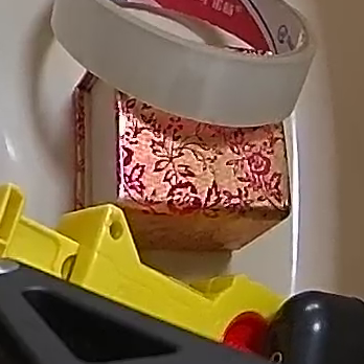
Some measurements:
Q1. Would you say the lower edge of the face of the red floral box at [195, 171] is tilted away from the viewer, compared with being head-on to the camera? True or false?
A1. False.

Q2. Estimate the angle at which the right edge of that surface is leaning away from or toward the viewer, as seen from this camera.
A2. 27 deg away from the viewer.

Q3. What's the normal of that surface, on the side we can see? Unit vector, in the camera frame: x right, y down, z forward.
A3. (0.42, -0.27, -0.87)

